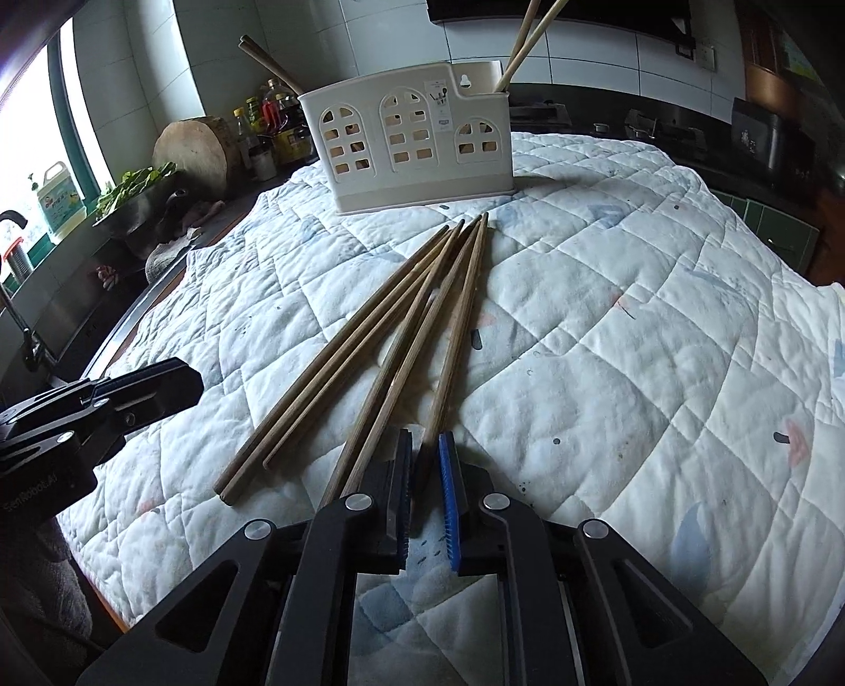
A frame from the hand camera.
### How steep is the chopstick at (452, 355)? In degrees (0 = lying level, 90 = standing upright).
0°

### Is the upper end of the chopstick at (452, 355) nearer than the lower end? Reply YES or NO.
NO

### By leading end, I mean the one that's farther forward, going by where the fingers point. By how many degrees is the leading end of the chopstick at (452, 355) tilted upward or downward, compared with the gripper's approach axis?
Up by 37°

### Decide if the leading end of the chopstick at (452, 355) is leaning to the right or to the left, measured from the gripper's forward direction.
Right

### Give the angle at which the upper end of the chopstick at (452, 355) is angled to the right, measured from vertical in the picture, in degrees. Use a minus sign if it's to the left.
14

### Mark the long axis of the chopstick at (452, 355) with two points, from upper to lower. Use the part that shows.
(486, 213) and (415, 496)

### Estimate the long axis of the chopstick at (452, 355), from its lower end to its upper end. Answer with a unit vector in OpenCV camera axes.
[0.25, -0.73, 0.64]

